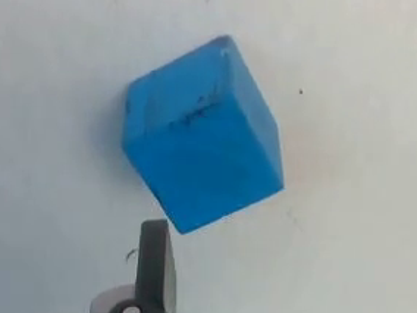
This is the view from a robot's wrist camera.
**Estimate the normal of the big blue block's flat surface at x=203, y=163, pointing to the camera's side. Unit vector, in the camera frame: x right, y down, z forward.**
[0.02, 0.62, -0.79]

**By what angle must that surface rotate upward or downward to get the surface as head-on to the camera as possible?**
turn it 39° up

